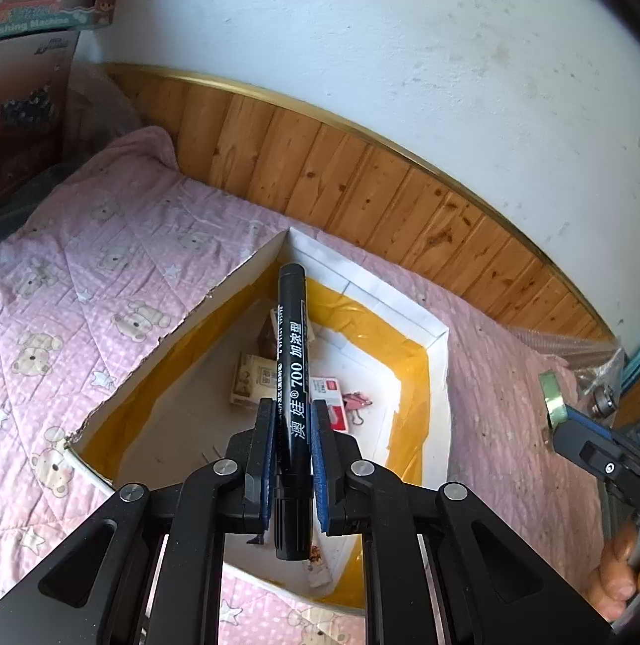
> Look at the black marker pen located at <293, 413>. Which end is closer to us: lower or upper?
the lower end
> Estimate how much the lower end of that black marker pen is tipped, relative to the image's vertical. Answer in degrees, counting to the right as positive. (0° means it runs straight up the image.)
0
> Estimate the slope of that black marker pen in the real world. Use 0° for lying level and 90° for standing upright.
7 deg
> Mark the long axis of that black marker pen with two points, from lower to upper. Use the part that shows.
<293, 560> and <291, 263>
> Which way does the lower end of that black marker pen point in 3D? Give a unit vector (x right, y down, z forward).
[0.06, 0.82, -0.57]
